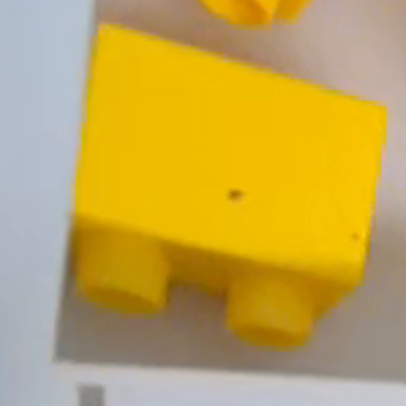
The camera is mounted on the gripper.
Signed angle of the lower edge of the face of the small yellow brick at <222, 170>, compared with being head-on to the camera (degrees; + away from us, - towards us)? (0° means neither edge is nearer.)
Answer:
-16
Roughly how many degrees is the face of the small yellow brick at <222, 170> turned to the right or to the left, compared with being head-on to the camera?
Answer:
8 degrees to the right
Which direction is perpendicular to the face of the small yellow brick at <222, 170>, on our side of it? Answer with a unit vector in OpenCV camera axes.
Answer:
x=0.13, y=-0.26, z=-0.96
